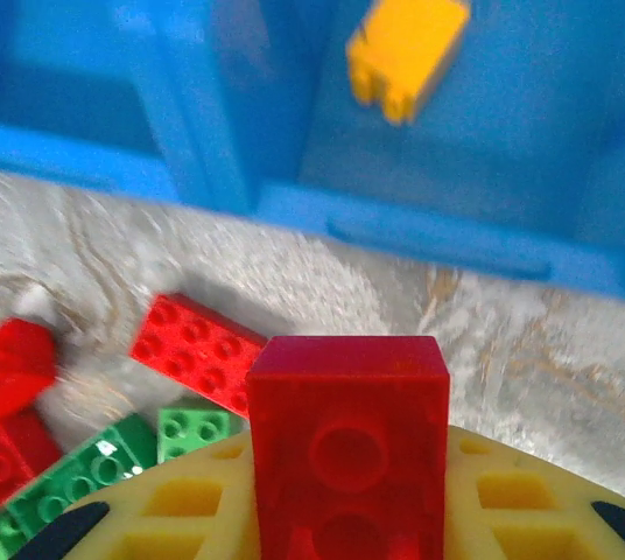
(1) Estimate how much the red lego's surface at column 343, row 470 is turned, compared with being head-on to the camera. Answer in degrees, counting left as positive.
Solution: 4
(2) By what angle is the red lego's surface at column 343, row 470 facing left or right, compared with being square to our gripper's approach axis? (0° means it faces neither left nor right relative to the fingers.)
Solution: 3 degrees left
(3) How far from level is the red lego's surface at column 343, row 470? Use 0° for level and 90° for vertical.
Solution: 6 degrees
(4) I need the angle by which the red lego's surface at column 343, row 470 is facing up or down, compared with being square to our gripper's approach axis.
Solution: 18 degrees up
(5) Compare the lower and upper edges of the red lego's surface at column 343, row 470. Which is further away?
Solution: lower
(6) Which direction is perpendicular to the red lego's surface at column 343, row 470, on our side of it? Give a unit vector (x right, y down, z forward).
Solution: x=-0.12, y=0.13, z=-0.98
